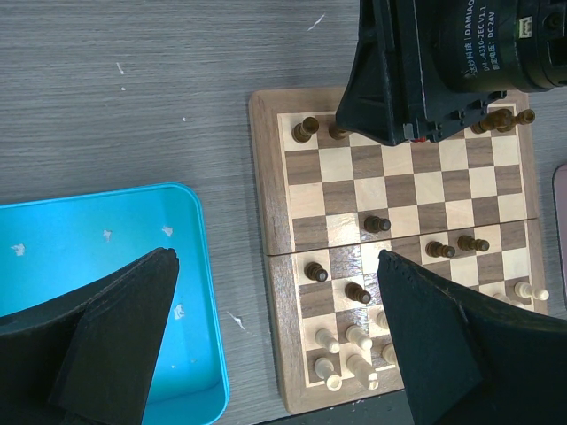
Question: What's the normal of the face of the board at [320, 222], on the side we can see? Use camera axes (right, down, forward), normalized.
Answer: (0.21, 0.00, -0.98)

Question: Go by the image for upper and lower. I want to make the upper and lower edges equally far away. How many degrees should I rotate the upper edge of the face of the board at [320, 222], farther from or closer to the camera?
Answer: Turn it farther from the camera by 1°

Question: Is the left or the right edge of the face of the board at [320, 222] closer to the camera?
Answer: Left

